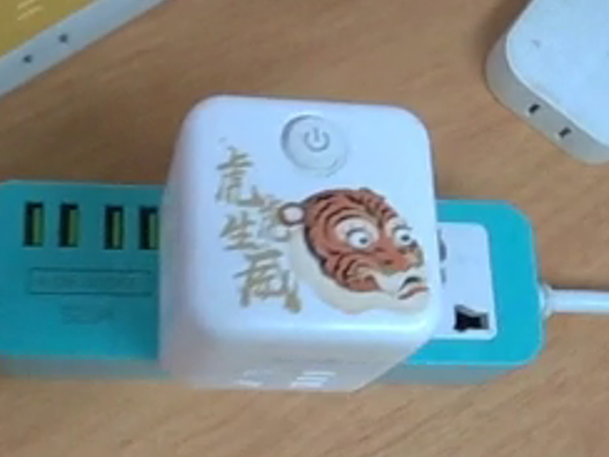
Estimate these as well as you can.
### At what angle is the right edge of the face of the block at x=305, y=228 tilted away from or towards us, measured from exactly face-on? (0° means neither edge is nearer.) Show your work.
Normal (right, down, forward): x=0.23, y=-0.34, z=-0.91
Result: away from us by 14 deg

